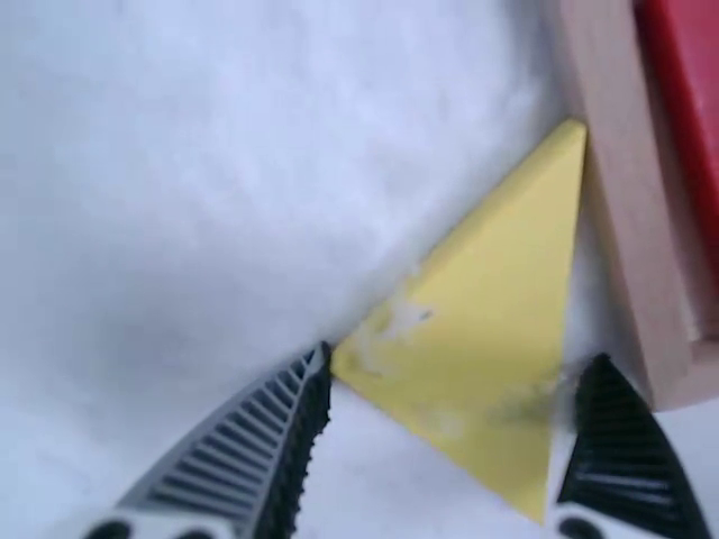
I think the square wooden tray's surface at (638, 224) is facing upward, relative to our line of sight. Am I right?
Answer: No.
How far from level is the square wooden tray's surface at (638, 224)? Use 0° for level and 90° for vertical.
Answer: 2 degrees.
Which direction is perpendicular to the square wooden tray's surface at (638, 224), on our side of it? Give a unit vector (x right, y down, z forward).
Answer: [0.02, 0.38, -0.93]
